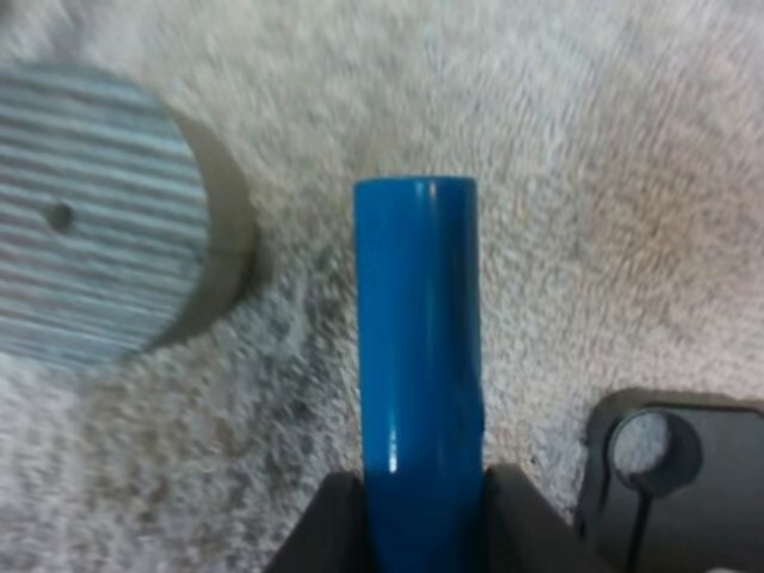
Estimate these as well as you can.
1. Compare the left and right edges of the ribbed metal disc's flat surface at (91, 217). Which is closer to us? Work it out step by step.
Normal (right, down, forward): (-0.07, 0.09, -0.99)
Result: right
